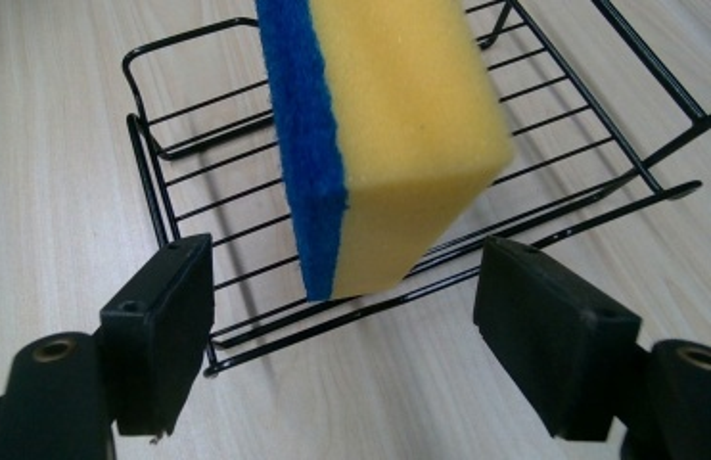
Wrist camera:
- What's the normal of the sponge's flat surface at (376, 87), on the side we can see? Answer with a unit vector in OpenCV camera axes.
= [0.06, -0.30, -0.95]
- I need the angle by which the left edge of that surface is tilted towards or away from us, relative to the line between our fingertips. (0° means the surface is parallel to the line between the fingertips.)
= away by 4 deg
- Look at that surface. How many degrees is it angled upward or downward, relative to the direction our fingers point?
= up by 34 deg
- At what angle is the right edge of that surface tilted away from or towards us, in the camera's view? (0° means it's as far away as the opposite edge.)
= away by 7 deg
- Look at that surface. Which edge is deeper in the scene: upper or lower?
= upper
